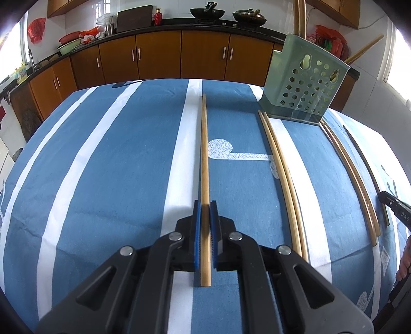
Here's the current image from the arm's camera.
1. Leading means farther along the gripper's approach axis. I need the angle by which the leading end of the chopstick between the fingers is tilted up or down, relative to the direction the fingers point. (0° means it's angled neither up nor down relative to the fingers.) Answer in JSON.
{"direction": "up", "degrees": 36}
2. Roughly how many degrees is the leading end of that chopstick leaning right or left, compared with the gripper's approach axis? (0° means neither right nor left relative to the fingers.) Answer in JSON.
{"direction": "none", "degrees": 0}
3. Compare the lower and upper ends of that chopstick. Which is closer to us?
lower
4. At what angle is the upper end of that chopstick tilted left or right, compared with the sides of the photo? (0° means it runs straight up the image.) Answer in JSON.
{"direction": "left", "degrees": 1}
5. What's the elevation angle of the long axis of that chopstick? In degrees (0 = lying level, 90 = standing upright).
0°
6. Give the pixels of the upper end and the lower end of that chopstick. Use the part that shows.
(203, 94) and (205, 286)
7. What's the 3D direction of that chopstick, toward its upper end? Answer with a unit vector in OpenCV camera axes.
[-0.01, -0.78, 0.63]
